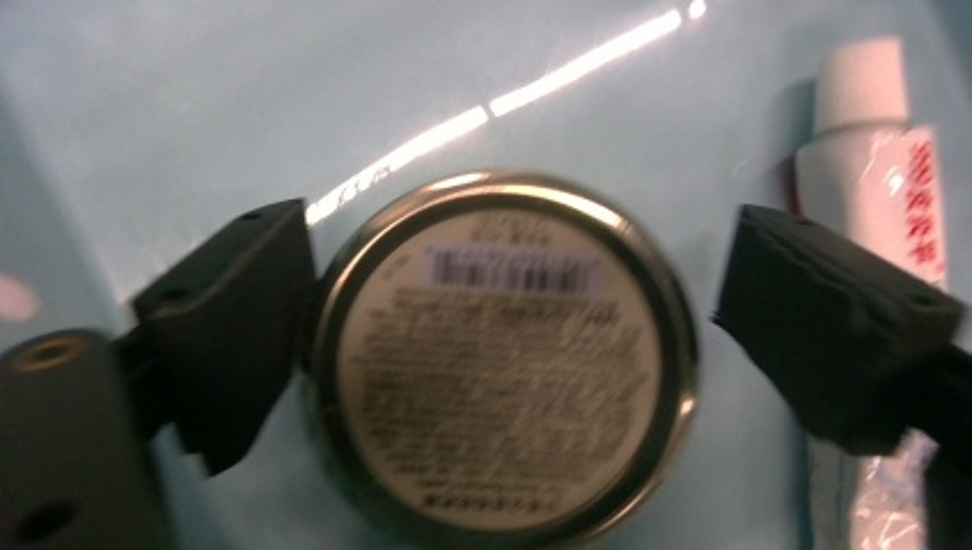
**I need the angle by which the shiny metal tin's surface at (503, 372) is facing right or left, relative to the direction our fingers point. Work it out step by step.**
Normal (right, down, forward): x=0.03, y=0.01, z=-1.00
Fingers: x=0.00, y=-0.30, z=0.95
Result: right by 2 deg

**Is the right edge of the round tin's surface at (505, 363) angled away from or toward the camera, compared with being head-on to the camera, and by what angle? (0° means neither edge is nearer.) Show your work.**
Normal (right, down, forward): x=0.03, y=0.01, z=-1.00
Result: away from the camera by 4 deg

